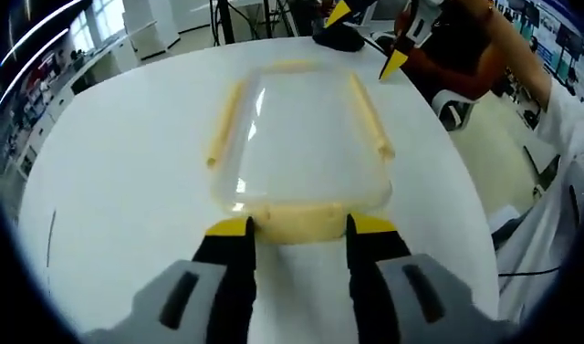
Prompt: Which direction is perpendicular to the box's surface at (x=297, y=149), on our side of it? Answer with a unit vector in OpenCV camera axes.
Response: [-0.08, -0.53, -0.85]

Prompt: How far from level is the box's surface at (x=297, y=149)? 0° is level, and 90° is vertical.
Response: 0 deg.

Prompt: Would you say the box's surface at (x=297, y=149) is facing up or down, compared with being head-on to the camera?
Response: Up.

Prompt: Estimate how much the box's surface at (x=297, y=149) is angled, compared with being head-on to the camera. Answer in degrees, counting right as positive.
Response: -4

